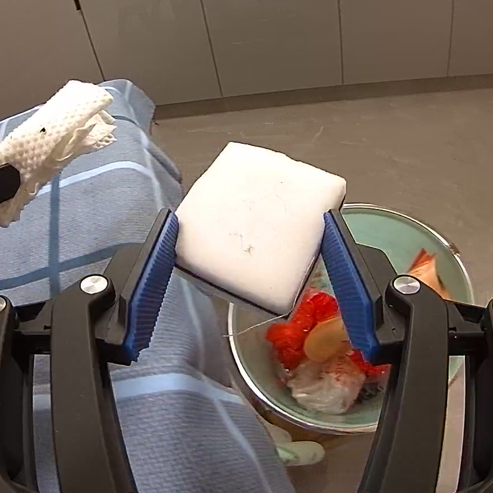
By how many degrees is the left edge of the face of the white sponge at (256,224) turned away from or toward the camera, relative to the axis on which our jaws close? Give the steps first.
Normal (right, down, forward): (-0.11, -0.42, -0.90)
Line between the fingertips: (1.00, 0.00, 0.00)
Result: 6 deg away
